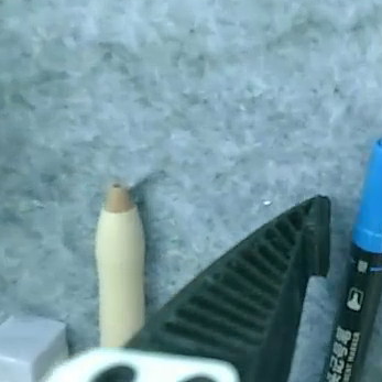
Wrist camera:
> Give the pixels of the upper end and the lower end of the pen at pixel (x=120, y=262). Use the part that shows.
(x=119, y=184) and (x=122, y=346)
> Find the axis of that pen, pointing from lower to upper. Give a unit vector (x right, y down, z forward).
[0.01, -0.88, -0.47]
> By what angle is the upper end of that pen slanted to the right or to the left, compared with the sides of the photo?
To the left by 1 degree
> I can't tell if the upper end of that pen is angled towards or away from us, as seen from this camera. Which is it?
Towards us
